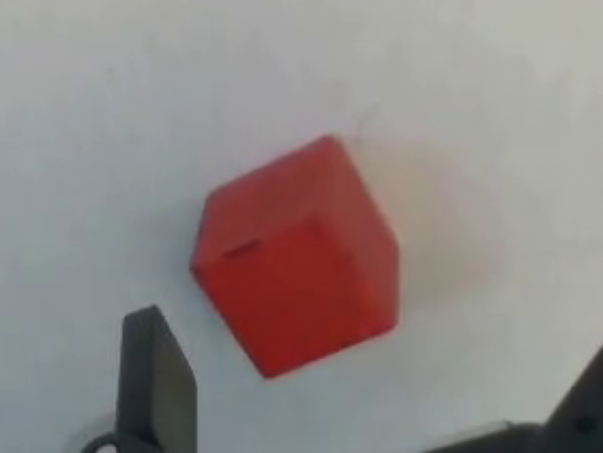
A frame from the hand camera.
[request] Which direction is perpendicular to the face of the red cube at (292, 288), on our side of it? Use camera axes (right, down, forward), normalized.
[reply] x=-0.06, y=0.53, z=-0.85
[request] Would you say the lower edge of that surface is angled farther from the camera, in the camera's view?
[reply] Yes
